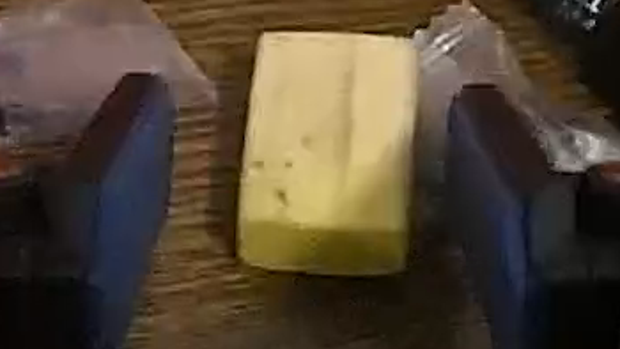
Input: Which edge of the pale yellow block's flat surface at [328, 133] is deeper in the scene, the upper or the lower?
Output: The upper edge.
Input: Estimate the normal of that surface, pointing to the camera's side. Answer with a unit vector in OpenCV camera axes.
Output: [0.02, -0.54, -0.84]
